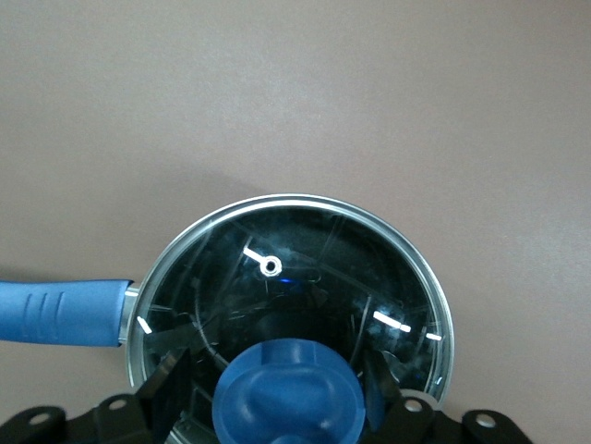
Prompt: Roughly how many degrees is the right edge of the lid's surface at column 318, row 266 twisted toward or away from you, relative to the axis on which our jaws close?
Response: Away by 1 degree.

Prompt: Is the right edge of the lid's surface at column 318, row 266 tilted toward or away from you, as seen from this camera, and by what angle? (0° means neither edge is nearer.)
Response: Away by 4 degrees.

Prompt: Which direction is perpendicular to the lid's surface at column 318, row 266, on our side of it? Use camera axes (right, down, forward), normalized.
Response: [0.01, -0.04, -1.00]

